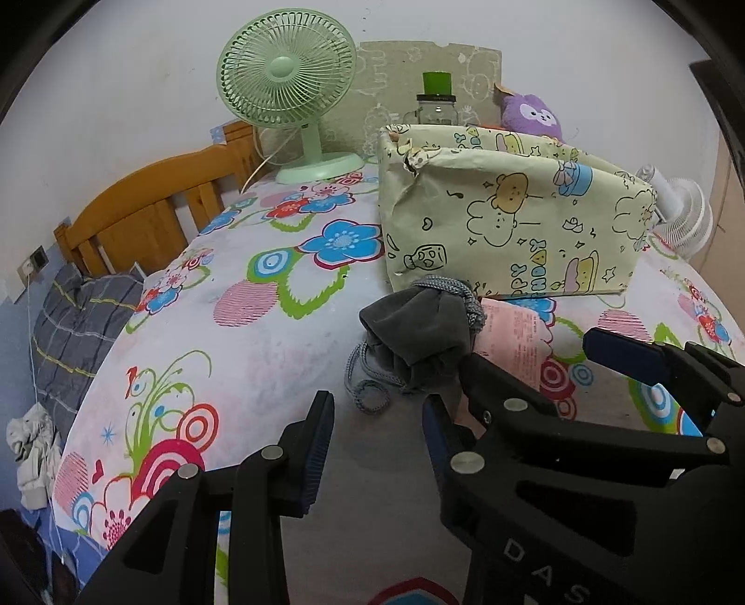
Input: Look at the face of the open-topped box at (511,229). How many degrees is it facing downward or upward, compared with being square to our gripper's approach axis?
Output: 31° downward
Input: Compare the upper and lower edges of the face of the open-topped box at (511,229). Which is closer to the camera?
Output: The upper edge
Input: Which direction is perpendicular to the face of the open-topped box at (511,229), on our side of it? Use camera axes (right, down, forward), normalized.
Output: (0.02, 0.67, -0.74)
